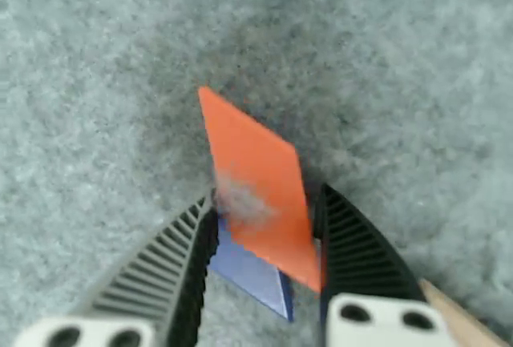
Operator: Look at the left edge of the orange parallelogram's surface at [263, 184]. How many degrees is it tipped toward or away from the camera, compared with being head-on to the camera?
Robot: 8° away.
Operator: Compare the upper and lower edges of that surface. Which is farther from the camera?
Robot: Lower.
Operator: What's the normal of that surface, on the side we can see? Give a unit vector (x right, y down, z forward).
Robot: [-0.15, 0.37, -0.92]
